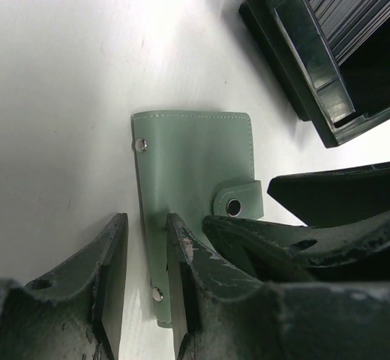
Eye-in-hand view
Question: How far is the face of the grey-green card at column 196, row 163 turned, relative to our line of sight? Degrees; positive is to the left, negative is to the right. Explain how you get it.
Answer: Normal (right, down, forward): x=0.67, y=-0.05, z=-0.74
Result: -42

